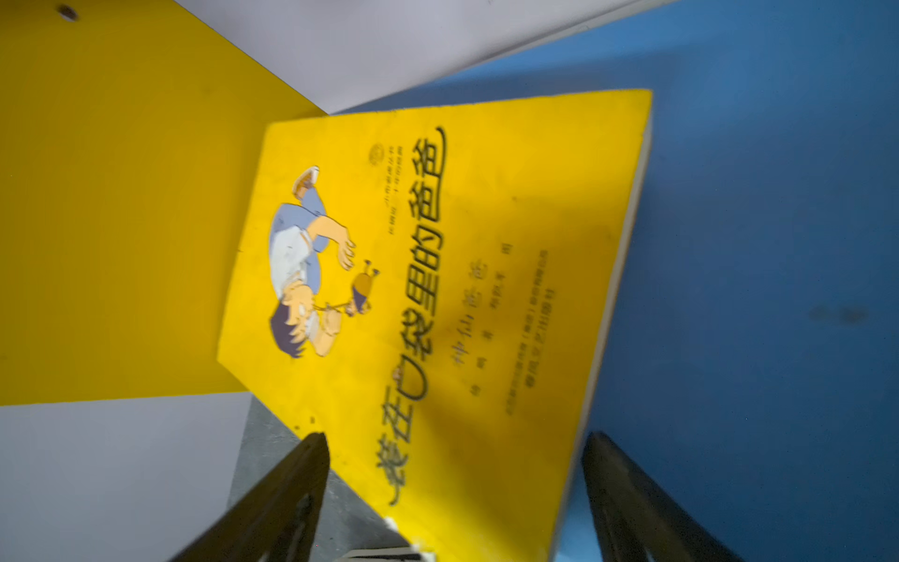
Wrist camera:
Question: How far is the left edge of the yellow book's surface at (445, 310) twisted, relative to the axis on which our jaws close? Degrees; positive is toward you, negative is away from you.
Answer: -36

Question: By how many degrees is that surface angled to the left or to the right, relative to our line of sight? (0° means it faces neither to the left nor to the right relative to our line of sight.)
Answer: To the left by 37°

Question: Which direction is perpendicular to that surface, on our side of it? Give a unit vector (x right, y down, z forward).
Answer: x=-0.59, y=-0.14, z=-0.80

